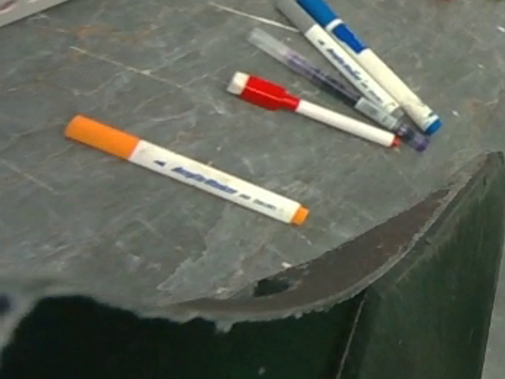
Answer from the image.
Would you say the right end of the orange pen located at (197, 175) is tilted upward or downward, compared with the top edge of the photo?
Down
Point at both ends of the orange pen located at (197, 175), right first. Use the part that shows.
(306, 219) and (68, 123)
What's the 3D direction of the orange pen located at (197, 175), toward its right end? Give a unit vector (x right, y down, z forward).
[0.89, 0.45, 0.05]
